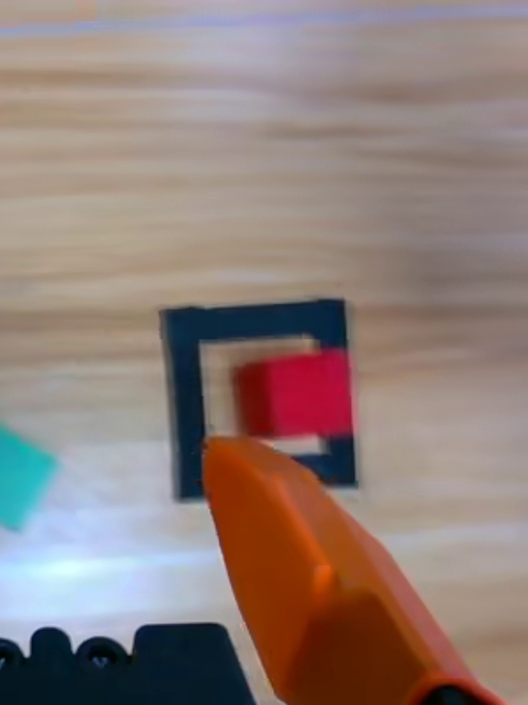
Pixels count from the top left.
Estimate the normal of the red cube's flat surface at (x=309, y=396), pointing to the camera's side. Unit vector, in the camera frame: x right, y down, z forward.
(0.45, -0.10, -0.89)
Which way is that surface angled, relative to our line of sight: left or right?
Right.
